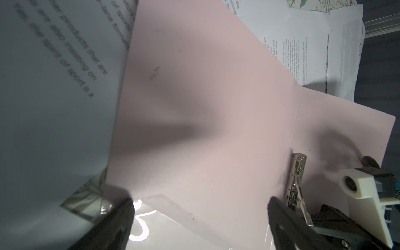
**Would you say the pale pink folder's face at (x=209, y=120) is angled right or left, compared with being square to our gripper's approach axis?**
Right.

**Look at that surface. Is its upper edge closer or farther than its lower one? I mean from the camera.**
Closer.

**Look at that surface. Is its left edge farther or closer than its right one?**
Closer.

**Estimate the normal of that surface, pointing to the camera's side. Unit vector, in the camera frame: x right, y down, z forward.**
[0.57, 0.14, -0.81]

